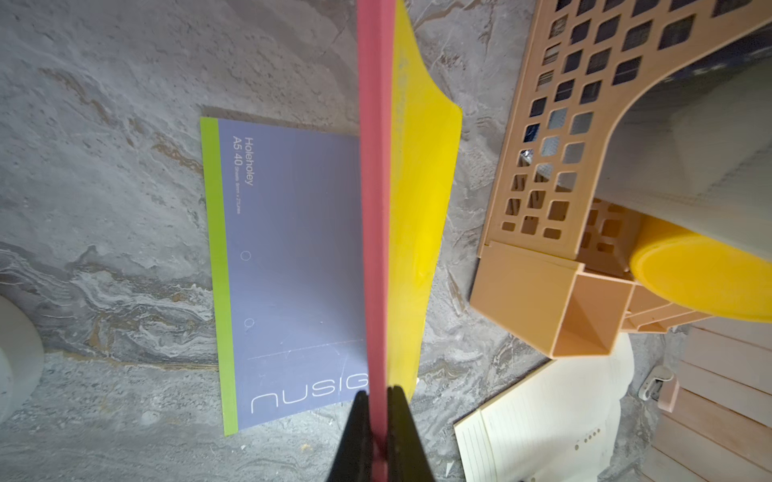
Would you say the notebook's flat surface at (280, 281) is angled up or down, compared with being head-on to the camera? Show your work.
Normal (right, down, forward): x=0.41, y=0.17, z=-0.90
Result: down
